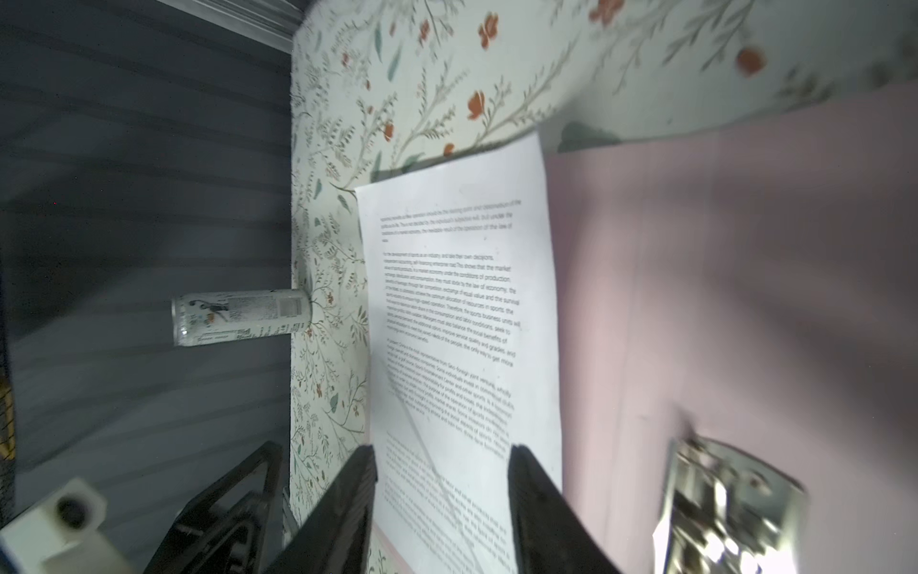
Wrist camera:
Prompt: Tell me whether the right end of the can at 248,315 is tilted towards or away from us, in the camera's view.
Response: Away

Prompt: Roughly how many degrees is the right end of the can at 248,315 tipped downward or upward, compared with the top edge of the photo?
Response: Up by 5°

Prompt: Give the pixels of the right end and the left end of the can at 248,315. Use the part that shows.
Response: 310,309 and 172,322

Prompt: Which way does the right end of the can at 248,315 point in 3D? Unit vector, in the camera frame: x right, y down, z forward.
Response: [0.73, -0.05, 0.68]

